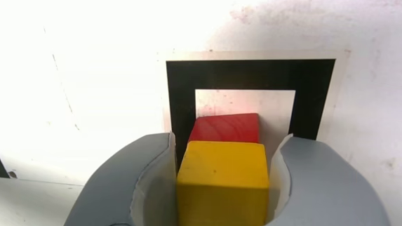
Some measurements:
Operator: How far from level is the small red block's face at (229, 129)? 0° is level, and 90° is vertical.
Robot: 87°
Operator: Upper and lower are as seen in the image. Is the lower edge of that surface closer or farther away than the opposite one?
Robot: Closer
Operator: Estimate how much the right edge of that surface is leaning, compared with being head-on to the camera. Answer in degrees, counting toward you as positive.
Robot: 6
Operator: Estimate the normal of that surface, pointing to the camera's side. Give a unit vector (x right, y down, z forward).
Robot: x=-0.11, y=-0.89, z=-0.45
